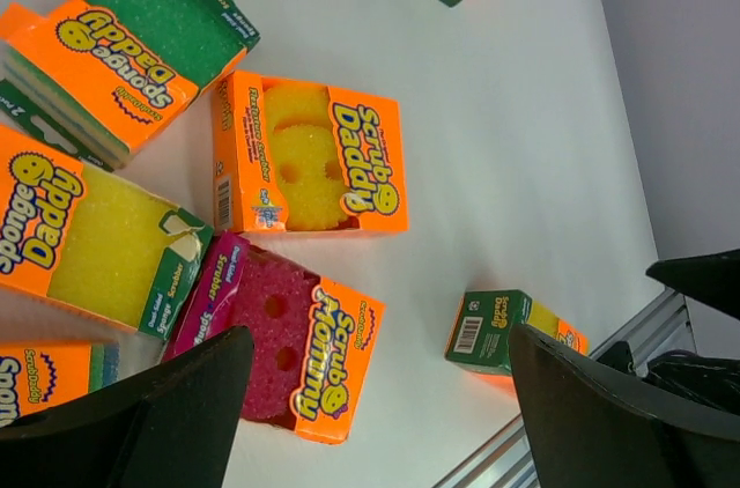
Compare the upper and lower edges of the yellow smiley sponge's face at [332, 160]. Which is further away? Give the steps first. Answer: Normal (right, down, forward): [0.51, -0.11, -0.85]
Result: the upper edge
